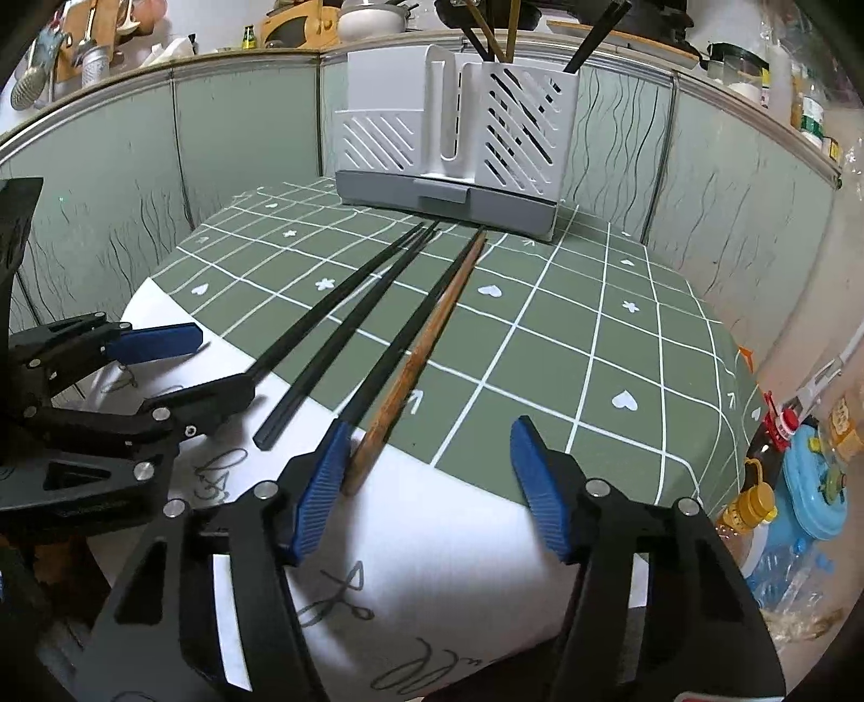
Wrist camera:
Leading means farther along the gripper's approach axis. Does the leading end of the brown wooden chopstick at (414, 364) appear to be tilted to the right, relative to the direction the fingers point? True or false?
True

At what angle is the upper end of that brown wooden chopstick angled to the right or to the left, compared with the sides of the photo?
28 degrees right

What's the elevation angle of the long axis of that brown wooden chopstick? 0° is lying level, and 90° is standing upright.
1 degree

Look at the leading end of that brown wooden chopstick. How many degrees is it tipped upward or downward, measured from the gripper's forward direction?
27 degrees up

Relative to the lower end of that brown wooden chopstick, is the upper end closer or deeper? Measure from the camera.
Deeper

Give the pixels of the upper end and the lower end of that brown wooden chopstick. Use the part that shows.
(485, 234) and (344, 494)

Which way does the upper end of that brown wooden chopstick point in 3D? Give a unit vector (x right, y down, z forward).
x=0.33, y=-0.64, z=0.70

